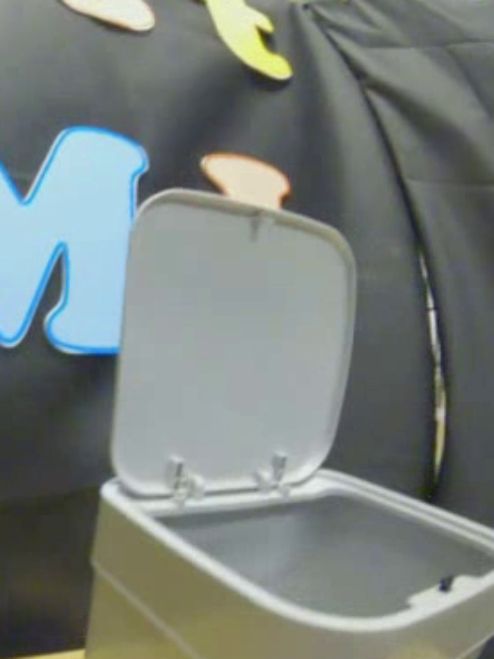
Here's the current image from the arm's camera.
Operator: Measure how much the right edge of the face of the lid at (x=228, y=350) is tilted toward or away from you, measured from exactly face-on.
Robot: Away by 44 deg
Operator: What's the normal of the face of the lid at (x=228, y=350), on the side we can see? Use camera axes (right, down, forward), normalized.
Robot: [0.71, 0.09, -0.70]
